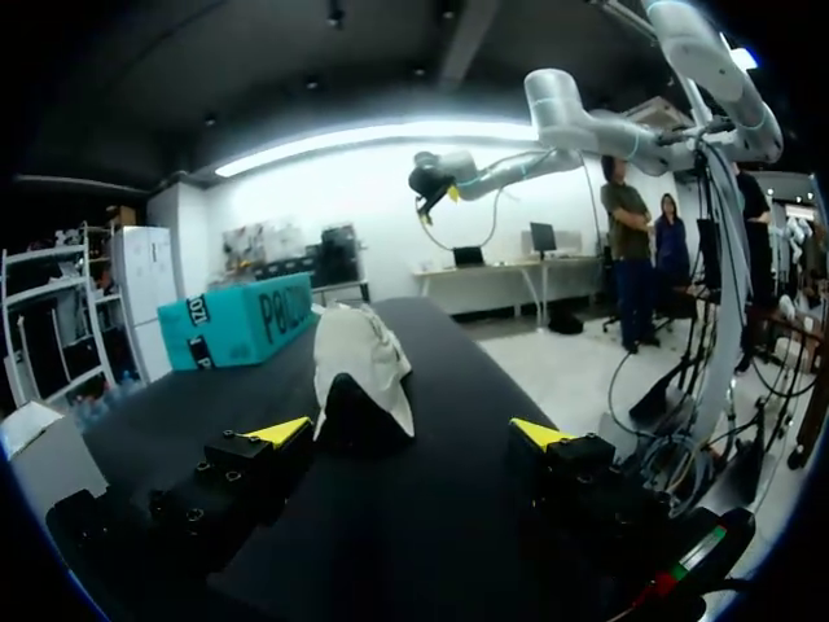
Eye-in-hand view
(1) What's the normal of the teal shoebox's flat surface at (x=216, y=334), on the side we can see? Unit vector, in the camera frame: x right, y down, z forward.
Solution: [0.08, 0.20, -0.98]
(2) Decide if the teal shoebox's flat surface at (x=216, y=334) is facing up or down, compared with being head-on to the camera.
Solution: Down
